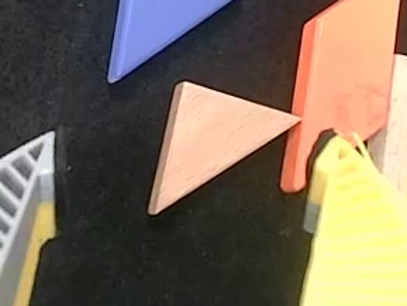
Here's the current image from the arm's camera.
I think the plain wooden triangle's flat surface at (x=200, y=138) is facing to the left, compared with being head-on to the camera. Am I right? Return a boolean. False
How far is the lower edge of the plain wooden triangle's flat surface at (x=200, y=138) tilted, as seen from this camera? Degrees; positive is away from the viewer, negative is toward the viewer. -1
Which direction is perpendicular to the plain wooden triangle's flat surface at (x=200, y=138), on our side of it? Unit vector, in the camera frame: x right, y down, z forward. (0.41, 0.00, -0.91)
